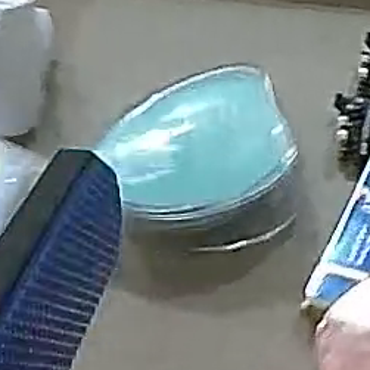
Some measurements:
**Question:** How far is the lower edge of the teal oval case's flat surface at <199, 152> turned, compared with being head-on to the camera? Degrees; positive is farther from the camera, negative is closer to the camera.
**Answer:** -31

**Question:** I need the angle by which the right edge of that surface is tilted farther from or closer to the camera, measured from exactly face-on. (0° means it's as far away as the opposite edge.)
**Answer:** 6 degrees closer to the camera

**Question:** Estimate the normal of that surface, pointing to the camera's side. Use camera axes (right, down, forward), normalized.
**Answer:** x=-0.11, y=-0.48, z=-0.87

